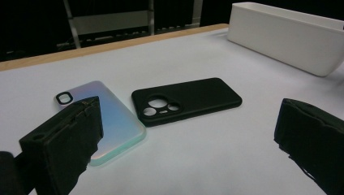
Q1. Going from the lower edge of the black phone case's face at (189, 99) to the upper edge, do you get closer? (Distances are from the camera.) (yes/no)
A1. No

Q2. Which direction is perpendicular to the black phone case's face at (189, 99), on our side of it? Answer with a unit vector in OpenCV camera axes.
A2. x=0.07, y=-0.79, z=-0.62

